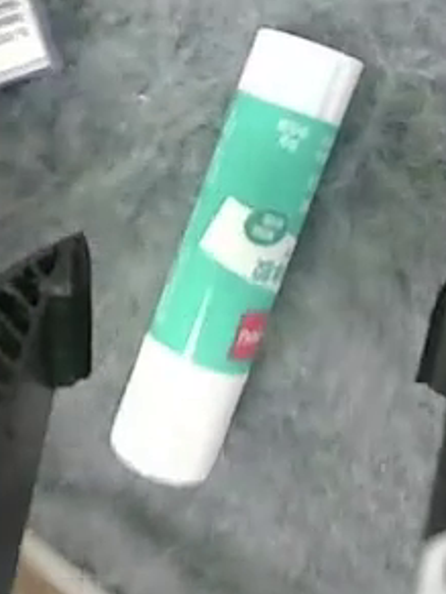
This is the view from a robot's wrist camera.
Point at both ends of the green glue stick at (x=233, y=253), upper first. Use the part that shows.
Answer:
(x=310, y=40) and (x=153, y=480)
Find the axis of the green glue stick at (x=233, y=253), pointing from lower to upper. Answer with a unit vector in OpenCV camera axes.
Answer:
x=0.34, y=-0.93, z=-0.09
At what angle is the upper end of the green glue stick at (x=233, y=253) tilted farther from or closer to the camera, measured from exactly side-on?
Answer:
3° closer
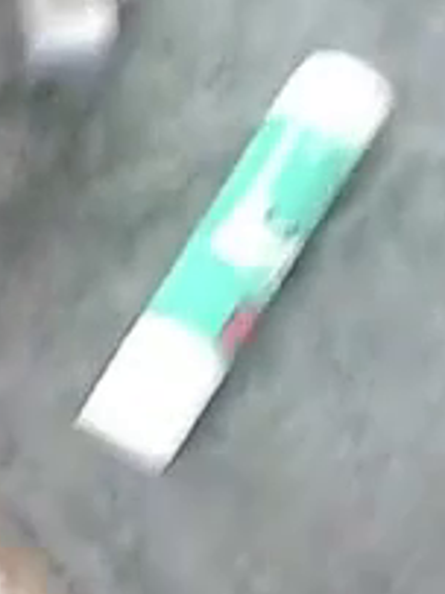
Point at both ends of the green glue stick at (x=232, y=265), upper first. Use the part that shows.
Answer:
(x=359, y=60) and (x=116, y=451)
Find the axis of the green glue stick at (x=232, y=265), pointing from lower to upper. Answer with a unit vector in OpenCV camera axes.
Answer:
x=0.49, y=-0.82, z=0.32
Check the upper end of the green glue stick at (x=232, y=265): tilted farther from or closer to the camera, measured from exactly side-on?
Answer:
farther
